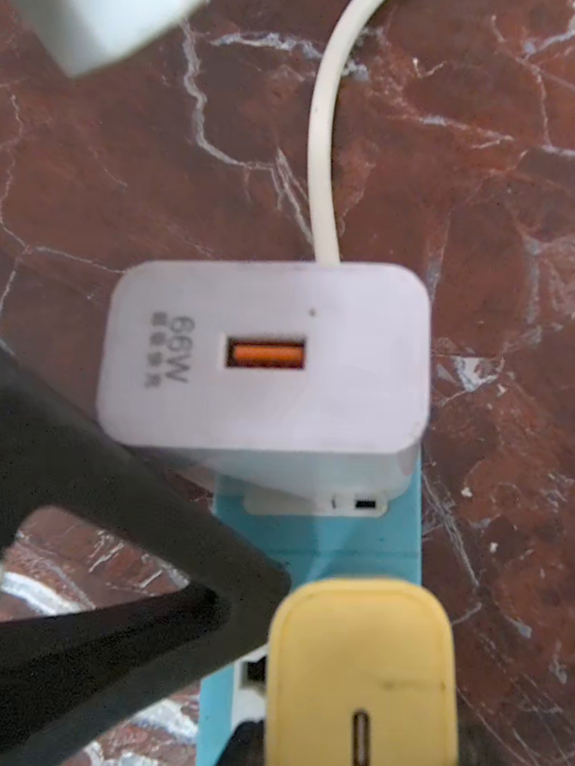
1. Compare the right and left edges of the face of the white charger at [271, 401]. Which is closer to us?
Right.
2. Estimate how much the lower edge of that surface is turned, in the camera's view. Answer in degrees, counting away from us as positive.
-14
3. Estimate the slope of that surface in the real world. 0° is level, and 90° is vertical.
0 deg.
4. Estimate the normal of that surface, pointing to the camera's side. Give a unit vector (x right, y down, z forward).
(-0.17, -0.26, -0.95)
